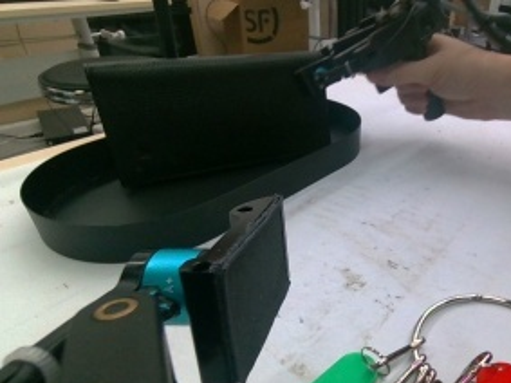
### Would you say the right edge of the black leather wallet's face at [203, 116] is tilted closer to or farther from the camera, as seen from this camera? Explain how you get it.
Normal (right, down, forward): [0.25, 0.00, -0.97]
Result: Farther

